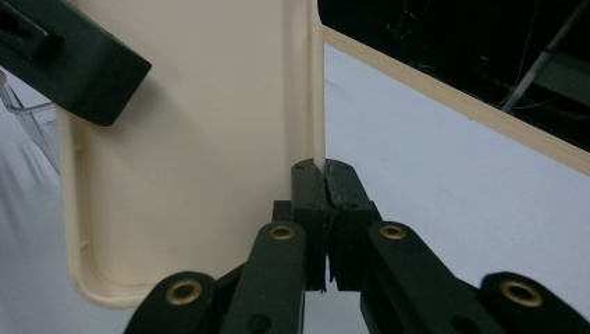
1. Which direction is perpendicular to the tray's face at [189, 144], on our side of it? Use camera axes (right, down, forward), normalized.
(0.19, 0.11, -0.98)
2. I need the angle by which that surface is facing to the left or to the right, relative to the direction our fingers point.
right by 10°
